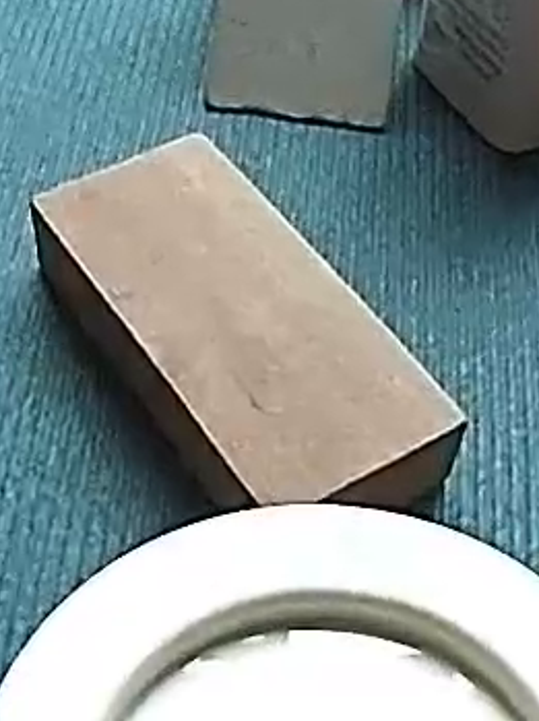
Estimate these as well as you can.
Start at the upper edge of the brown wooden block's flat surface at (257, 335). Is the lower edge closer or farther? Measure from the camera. Closer.
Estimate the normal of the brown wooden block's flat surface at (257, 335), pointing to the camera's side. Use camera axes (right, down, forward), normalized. (0.07, -0.62, -0.78)
